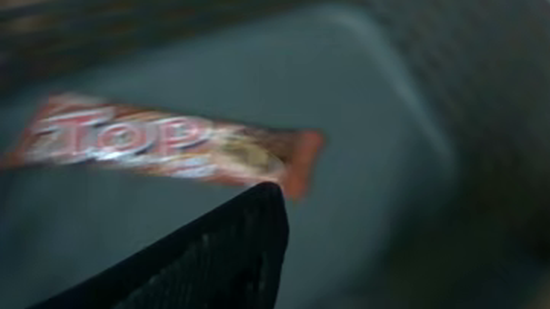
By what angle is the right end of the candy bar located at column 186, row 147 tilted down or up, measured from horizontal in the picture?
down by 9°
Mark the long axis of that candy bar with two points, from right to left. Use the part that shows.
column 316, row 167 and column 20, row 122
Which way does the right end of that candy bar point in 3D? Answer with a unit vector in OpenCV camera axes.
x=0.98, y=0.20, z=0.04
